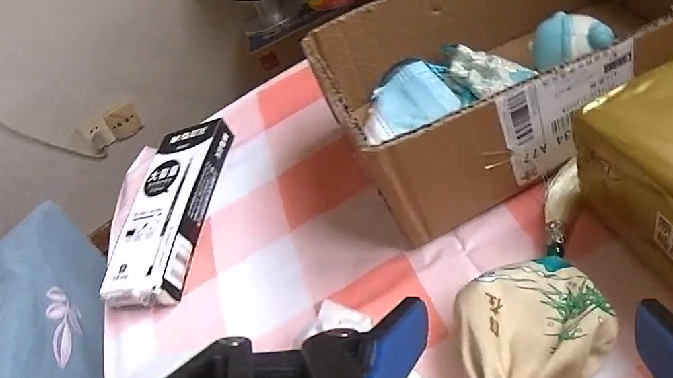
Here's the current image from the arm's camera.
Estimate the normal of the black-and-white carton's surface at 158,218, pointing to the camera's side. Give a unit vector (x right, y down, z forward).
(-0.38, -0.66, -0.65)
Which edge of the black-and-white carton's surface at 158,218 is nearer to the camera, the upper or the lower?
lower
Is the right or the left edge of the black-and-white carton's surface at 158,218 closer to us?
right
